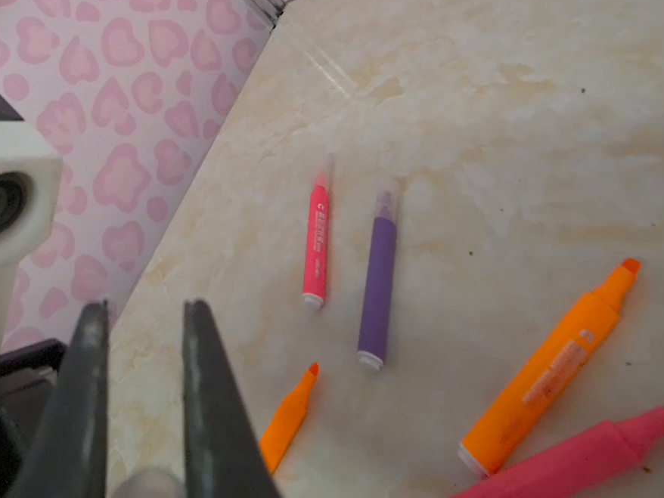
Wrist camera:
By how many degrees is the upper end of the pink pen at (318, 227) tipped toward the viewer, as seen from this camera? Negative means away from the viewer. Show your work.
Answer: Ends: upper (324, 152); lower (312, 307)
Axis, lower to upper (right, down, forward): [0.09, -0.79, 0.61]
Result: -40
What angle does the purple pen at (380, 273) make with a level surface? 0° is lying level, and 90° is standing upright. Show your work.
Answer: Ends: lower (369, 369); upper (390, 184)
Axis, upper to lower (right, down, forward): [-0.21, 0.85, -0.49]
Up: [-0.58, -0.51, -0.64]
Result: 0 degrees
